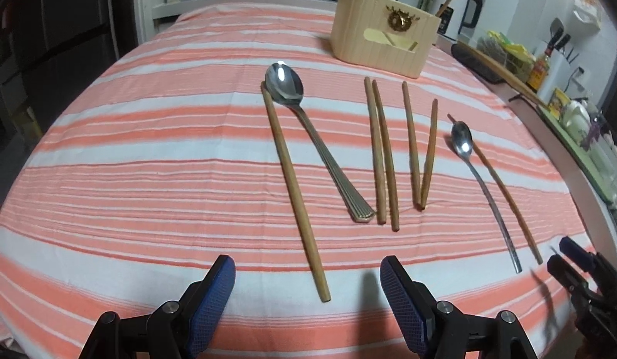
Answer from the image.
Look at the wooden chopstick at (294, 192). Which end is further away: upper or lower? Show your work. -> Ends: upper (263, 82); lower (326, 301)
Axis, lower to upper (right, down, forward): x=-0.26, y=-0.74, z=0.62
Result: upper
